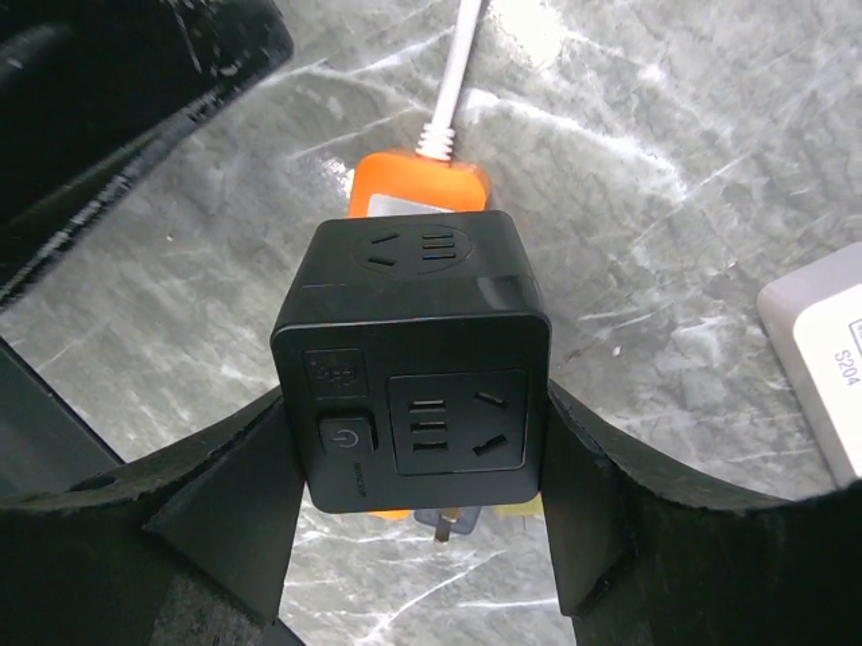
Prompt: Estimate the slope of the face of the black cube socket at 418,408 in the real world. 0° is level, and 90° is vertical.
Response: 12 degrees

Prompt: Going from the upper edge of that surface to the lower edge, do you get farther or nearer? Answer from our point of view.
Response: farther

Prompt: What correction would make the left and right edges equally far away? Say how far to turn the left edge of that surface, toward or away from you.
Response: turn it toward me by 1 degree

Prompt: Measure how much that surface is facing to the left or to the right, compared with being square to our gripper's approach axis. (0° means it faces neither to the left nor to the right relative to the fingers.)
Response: right by 2 degrees

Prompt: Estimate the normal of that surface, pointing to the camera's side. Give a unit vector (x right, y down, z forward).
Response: [0.00, 0.49, -0.87]

